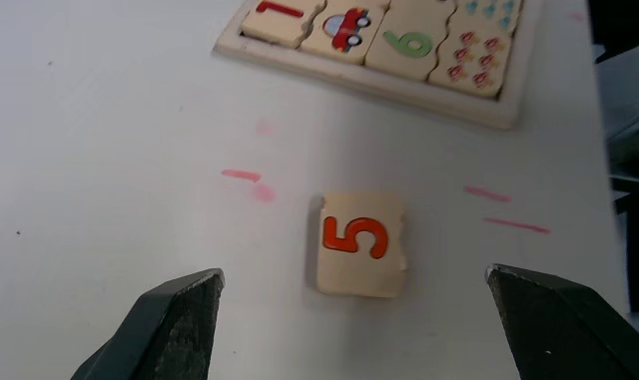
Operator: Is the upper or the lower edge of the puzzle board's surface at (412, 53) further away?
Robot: upper
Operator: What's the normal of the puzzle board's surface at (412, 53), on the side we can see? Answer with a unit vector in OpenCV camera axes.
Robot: [0.02, -0.48, -0.88]
